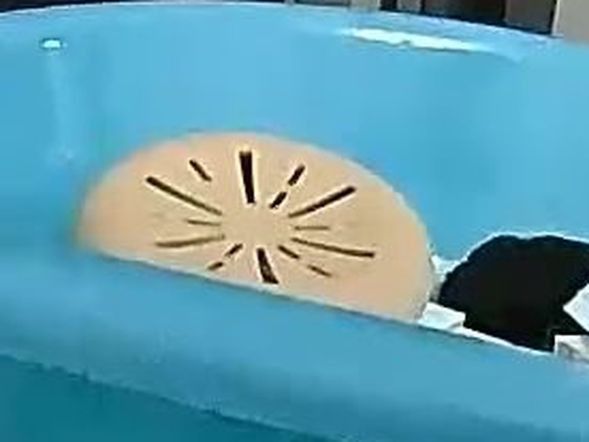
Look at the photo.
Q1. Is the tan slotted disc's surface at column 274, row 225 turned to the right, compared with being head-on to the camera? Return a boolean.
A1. true

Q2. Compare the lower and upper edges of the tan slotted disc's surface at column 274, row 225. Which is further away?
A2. upper

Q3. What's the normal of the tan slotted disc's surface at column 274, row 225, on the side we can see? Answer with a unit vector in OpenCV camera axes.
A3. (0.18, -0.80, -0.57)

